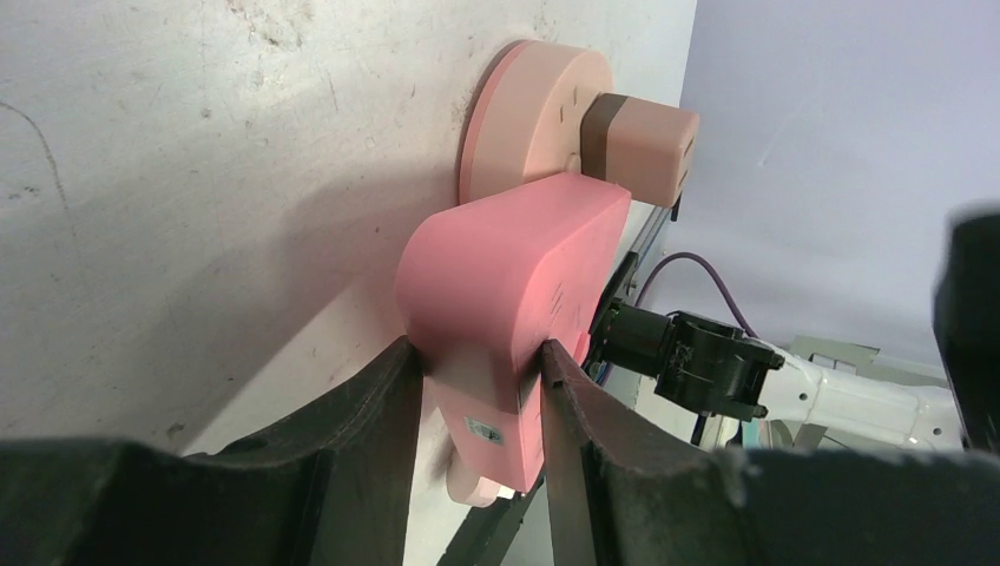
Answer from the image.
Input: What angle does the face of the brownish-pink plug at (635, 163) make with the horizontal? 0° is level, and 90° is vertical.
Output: 87 deg.
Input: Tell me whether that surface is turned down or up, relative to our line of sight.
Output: Down.
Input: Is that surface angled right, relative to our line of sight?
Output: No.
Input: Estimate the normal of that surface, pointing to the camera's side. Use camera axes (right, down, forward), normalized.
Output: [-0.44, 0.66, -0.62]
